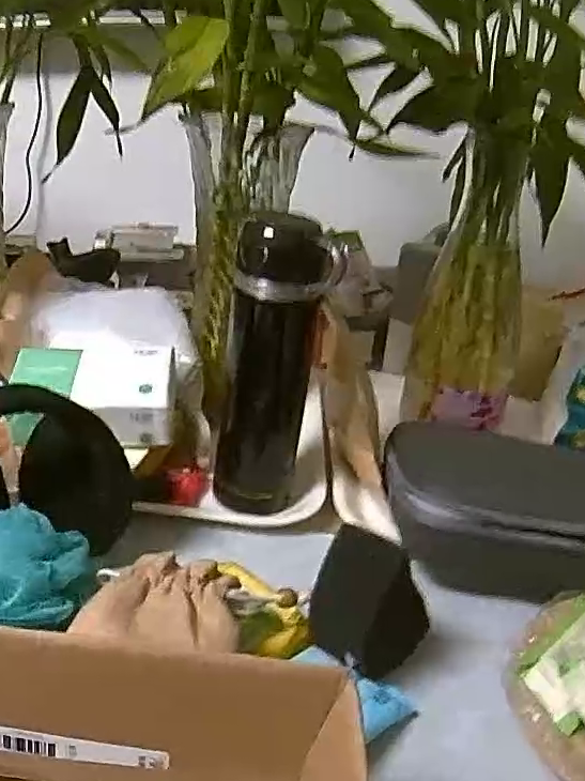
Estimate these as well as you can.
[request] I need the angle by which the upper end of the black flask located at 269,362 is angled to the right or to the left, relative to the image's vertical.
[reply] 8 degrees right
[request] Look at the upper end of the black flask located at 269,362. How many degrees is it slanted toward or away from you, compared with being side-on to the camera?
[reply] 27 degrees toward
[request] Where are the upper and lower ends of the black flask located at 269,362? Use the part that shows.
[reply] 289,213 and 246,512
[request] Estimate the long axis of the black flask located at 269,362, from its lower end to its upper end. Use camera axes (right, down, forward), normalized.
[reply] [0.16, -0.87, -0.46]
